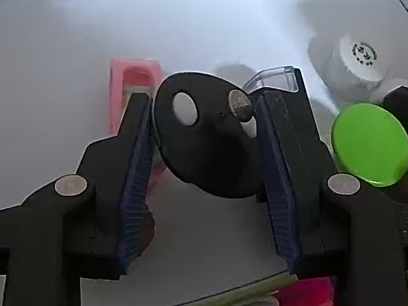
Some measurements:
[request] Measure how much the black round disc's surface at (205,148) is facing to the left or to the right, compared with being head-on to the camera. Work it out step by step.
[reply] Normal (right, down, forward): (0.31, -0.02, -0.95)
Result: Right by 18 degrees.
